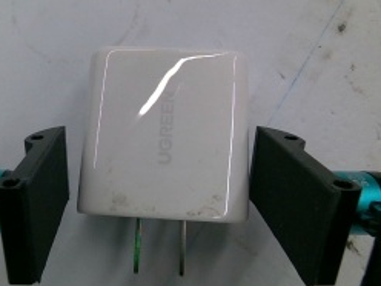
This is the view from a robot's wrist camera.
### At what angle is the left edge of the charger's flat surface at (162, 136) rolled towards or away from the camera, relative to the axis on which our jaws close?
Away from the camera by 4°

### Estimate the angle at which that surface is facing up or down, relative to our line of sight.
Up by 12°

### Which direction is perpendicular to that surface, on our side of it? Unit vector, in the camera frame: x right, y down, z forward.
x=0.11, y=-0.19, z=-0.98

